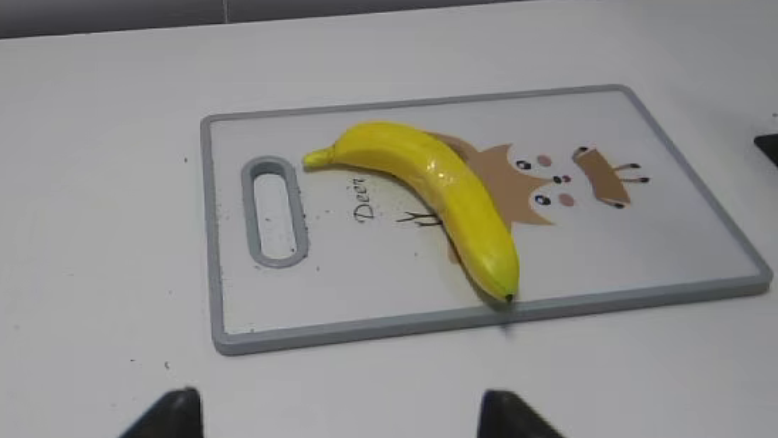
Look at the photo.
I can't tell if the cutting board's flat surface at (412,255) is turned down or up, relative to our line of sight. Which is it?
Up
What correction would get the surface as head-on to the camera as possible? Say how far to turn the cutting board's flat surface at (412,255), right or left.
Turn it 9 degrees left
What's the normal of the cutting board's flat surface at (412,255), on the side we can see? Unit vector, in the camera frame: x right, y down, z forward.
[0.09, -0.71, -0.70]
